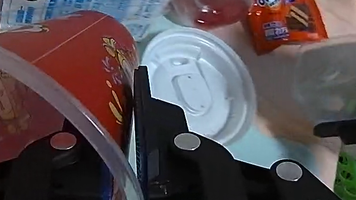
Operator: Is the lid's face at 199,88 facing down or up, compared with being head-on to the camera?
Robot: Up.
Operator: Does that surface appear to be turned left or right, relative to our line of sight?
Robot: Right.
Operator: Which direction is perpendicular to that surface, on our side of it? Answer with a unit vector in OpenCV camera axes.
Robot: [0.49, -0.44, -0.75]
